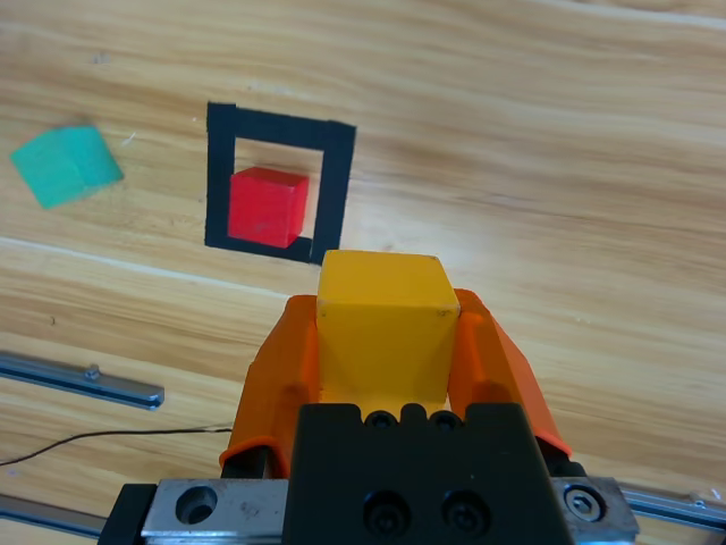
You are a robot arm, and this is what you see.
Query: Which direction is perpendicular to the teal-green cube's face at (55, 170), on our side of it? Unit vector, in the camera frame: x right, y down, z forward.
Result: x=-0.13, y=0.34, z=-0.93
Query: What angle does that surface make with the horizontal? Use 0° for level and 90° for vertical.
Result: 1 degree.
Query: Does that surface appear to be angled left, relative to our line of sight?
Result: Yes.
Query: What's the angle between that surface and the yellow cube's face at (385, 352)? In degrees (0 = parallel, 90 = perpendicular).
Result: 9 degrees.
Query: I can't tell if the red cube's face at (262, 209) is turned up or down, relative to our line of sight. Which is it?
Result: Down.
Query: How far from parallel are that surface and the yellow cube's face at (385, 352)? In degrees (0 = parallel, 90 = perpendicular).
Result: 9 degrees.
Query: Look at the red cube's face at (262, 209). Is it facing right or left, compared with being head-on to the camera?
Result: Left.
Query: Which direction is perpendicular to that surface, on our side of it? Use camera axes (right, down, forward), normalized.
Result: x=-0.14, y=0.35, z=-0.93
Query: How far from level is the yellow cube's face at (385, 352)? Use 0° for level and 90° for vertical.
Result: 9 degrees.
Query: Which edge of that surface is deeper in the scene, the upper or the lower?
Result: The lower edge.
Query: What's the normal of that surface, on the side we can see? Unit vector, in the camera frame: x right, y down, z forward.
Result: x=0.00, y=0.42, z=-0.91
